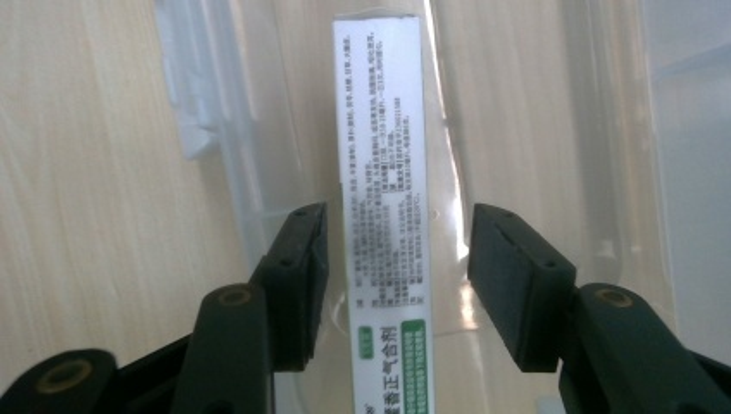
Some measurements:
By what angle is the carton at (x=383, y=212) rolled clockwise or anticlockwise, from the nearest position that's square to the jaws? Anticlockwise by 2 degrees.
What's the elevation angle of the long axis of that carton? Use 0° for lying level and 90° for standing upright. 0 degrees.
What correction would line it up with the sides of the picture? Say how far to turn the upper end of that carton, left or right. Turn it right by 1 degree.
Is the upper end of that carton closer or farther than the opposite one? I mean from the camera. Closer.
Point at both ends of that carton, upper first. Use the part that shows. (x=378, y=14) and (x=388, y=413)
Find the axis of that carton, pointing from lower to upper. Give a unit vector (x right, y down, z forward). (-0.03, -0.99, -0.10)
